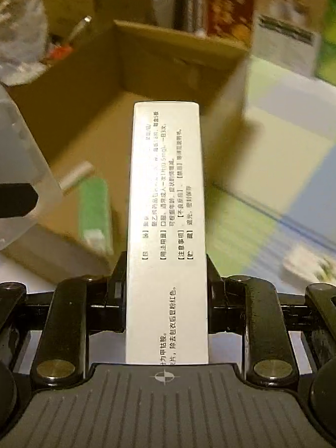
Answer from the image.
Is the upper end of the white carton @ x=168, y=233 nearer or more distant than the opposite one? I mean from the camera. More distant.
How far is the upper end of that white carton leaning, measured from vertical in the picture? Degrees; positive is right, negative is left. 2
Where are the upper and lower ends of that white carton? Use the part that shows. x=172, y=101 and x=162, y=364
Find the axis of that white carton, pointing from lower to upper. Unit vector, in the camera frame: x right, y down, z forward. [0.04, -0.94, 0.35]
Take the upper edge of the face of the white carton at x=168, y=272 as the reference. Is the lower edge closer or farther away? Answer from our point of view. Closer.
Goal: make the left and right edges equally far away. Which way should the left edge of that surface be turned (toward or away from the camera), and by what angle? Turn it toward the camera by 1°.
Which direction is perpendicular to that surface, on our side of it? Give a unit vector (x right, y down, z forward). [-0.02, -0.36, -0.93]
